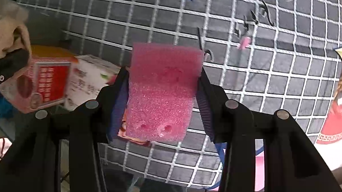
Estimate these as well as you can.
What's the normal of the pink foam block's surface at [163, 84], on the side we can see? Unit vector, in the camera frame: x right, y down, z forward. x=-0.10, y=0.38, z=-0.92
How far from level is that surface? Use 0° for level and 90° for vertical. 8 deg
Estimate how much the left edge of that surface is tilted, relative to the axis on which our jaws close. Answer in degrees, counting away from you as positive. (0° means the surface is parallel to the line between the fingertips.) 8
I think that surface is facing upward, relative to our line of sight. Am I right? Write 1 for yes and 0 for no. 0
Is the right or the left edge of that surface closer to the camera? right
